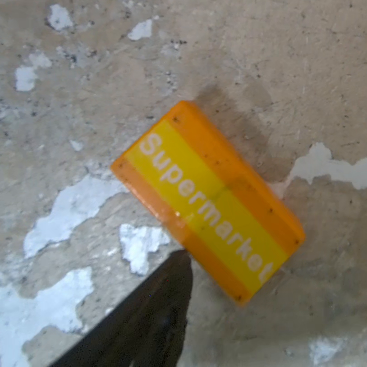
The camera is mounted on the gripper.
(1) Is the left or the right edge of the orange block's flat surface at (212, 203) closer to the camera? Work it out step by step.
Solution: Normal (right, down, forward): [-0.25, 0.18, -0.95]
Result: right
